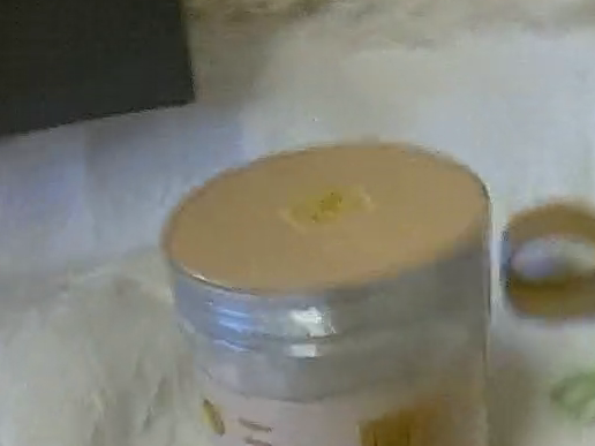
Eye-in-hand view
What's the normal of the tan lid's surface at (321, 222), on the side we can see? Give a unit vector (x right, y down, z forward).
[-0.12, -0.87, -0.48]
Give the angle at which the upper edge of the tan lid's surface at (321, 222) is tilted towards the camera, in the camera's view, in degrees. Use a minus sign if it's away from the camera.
-61
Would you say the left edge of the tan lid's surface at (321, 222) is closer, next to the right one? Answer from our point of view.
no
